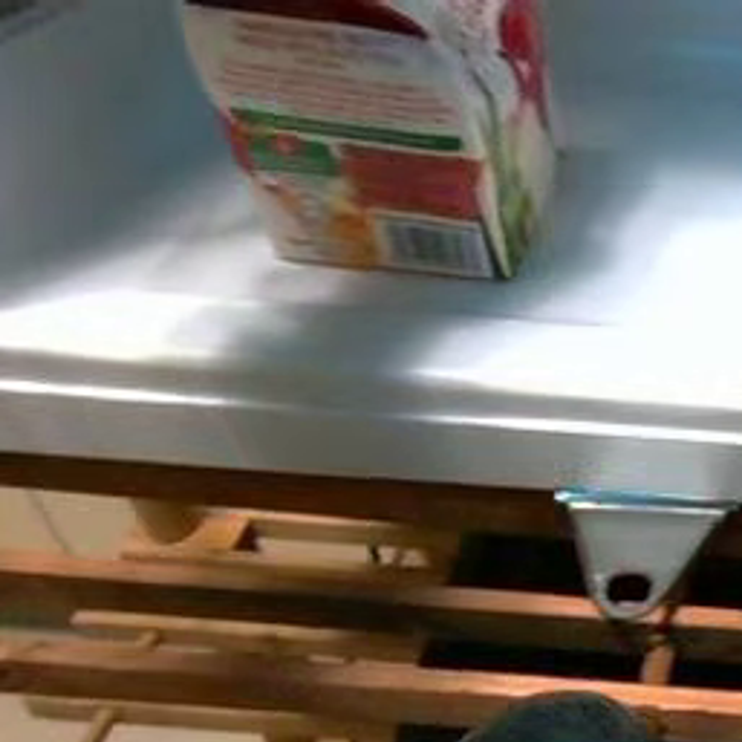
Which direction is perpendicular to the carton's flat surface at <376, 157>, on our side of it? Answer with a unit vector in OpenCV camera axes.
(-0.29, 0.68, -0.67)
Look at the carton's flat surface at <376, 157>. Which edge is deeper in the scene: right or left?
the left edge
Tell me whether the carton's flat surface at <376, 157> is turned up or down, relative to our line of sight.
down
